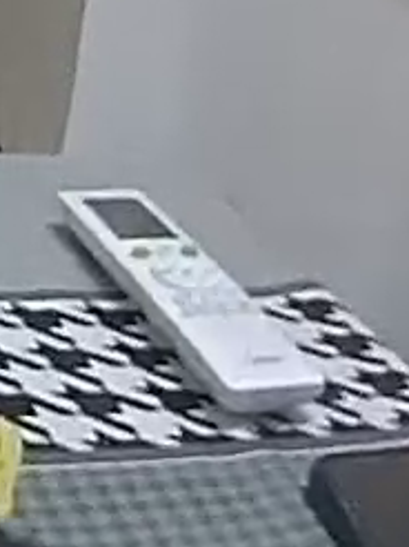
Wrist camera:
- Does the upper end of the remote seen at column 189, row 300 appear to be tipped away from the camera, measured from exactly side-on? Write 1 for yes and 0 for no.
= 1
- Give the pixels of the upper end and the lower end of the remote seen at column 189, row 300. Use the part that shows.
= column 72, row 181 and column 302, row 422
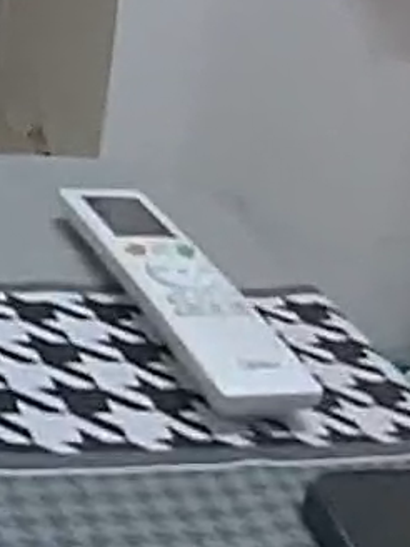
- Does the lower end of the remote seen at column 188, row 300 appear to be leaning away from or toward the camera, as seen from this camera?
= toward
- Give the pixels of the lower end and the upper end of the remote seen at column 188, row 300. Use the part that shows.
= column 299, row 427 and column 70, row 178
